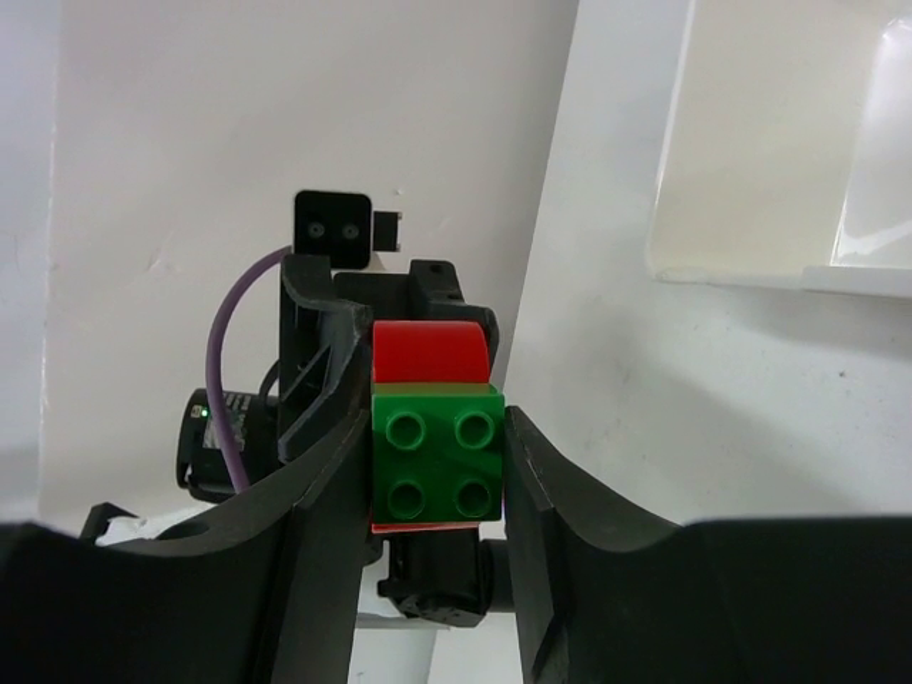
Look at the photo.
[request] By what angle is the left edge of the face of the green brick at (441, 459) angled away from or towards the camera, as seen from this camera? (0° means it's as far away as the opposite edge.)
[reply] away from the camera by 1°
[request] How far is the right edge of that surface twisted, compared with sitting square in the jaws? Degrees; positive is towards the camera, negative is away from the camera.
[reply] -1
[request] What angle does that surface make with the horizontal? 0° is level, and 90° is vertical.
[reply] 77°
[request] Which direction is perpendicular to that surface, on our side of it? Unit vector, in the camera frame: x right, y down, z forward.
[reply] x=0.00, y=-0.04, z=-1.00
